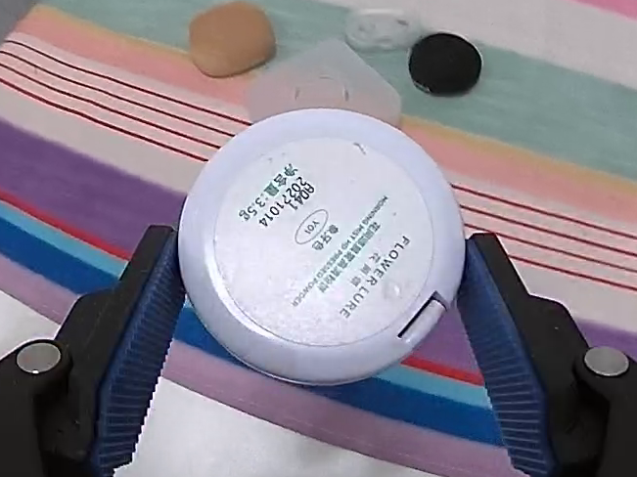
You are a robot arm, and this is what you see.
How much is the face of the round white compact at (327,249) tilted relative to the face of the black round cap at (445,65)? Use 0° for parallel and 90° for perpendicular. 6°
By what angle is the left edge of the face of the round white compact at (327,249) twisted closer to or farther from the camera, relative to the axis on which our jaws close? Farther by 1°
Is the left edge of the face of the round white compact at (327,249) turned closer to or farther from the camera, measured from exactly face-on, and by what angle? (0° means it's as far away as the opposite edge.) Closer by 1°
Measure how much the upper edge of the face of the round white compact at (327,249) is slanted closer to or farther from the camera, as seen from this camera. Farther by 13°
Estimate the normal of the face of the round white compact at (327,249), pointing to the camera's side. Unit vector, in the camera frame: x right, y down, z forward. [0.00, -0.25, -0.97]
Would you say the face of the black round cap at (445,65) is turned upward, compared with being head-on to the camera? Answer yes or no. Yes
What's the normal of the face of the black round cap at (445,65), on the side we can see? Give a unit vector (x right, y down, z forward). [-0.07, -0.32, -0.95]
